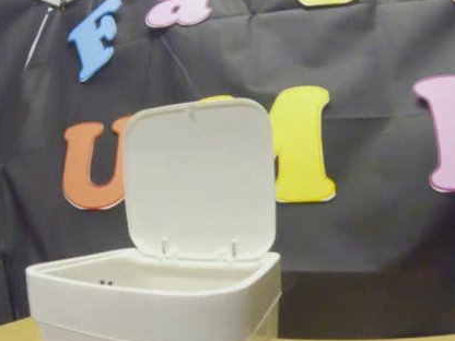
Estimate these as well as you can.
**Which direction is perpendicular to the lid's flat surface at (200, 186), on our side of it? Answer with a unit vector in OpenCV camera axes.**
[-0.31, -0.03, -0.95]

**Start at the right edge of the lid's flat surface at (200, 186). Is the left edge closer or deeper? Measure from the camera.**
deeper

